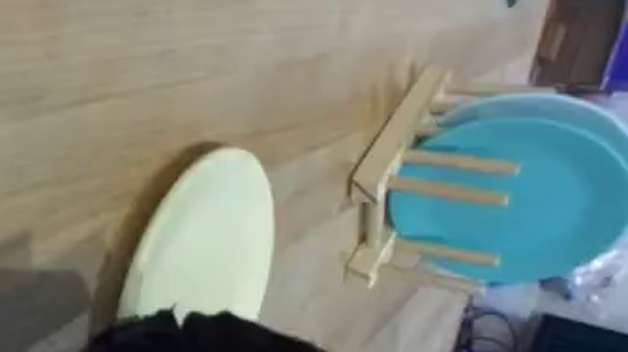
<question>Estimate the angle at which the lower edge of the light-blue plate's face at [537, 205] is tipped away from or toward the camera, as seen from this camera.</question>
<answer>33° away from the camera</answer>
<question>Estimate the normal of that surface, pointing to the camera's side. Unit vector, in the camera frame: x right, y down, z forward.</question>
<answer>x=-0.19, y=0.51, z=-0.84</answer>
